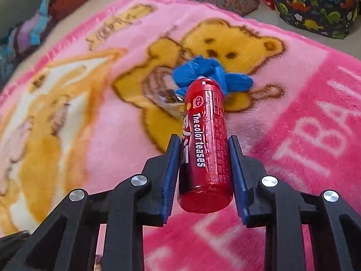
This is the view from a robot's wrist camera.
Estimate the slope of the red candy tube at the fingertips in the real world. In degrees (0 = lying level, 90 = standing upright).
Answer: 7°
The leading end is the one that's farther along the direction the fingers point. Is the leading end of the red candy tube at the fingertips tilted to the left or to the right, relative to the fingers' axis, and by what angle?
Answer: 2° to the left
